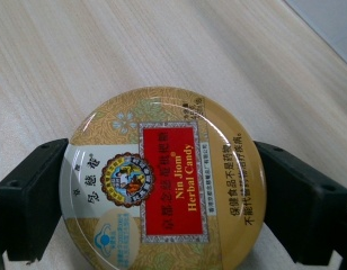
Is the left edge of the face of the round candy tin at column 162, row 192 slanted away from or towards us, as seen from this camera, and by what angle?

Towards by 5 degrees

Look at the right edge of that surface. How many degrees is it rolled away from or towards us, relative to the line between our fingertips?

Towards by 2 degrees

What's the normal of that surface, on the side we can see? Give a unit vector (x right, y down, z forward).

x=0.13, y=-0.29, z=-0.95

